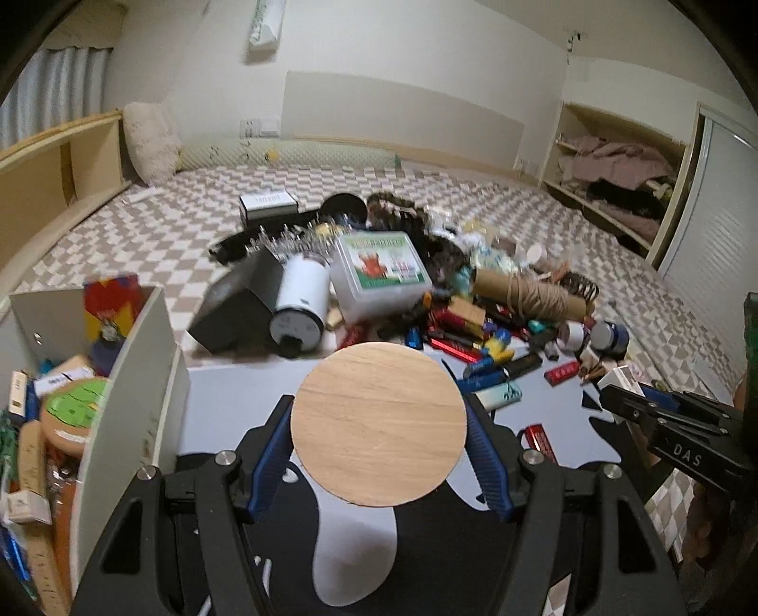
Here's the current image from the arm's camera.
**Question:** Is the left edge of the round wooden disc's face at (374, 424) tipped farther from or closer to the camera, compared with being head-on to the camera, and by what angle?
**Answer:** 2° closer.

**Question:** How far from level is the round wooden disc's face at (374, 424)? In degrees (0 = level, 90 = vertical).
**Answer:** 14°.

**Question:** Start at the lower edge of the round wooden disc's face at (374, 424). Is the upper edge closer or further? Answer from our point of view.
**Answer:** Further.

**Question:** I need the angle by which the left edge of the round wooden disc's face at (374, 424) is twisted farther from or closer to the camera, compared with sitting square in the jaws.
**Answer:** 1° closer.

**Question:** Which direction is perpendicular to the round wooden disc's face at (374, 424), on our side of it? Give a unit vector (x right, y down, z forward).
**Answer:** x=0.04, y=-0.64, z=-0.77

